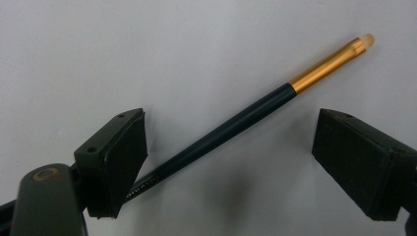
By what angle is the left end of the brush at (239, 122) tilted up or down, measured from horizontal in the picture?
down by 33°
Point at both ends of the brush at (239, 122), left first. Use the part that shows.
(124, 197) and (372, 36)
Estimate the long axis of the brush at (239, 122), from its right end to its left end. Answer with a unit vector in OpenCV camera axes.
(-0.83, 0.55, 0.11)
